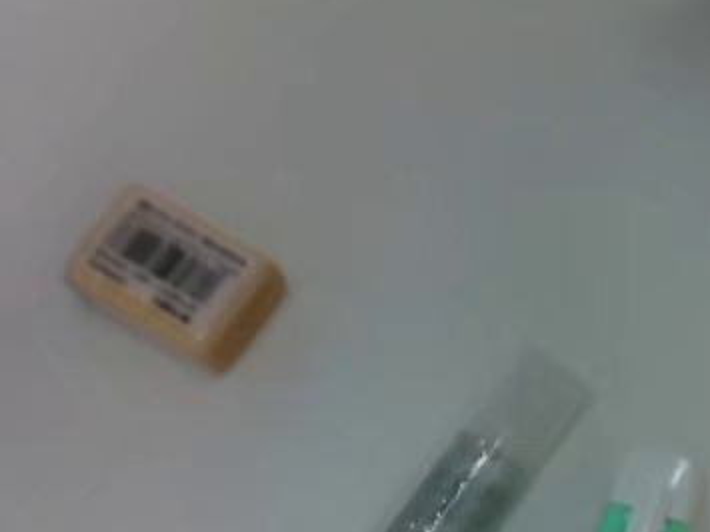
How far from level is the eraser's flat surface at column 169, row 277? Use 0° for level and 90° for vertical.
6 degrees
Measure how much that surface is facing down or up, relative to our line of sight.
27 degrees up
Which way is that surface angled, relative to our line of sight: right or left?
Left
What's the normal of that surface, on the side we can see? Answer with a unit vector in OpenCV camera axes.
(-0.10, -0.46, -0.88)
